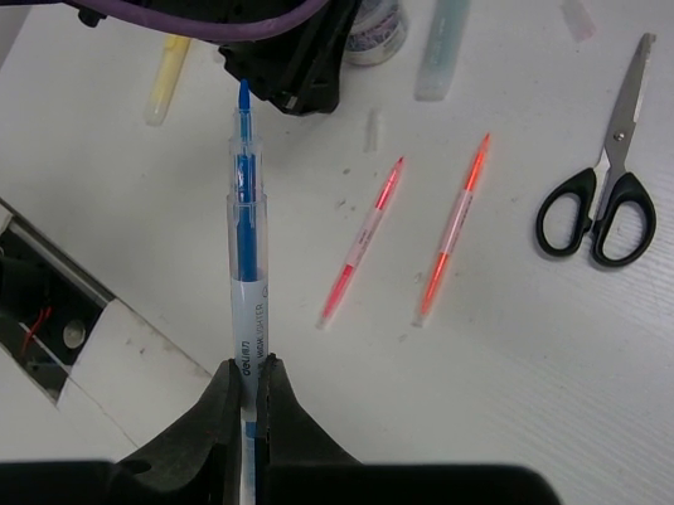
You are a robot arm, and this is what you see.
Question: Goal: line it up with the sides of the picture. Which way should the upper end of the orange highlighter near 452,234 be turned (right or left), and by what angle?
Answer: turn it 20 degrees left

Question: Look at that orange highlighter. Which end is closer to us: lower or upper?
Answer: lower

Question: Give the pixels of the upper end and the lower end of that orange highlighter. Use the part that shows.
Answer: 488,134 and 418,326

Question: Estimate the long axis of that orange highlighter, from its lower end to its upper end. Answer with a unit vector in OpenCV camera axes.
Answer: (0.34, -0.93, 0.12)

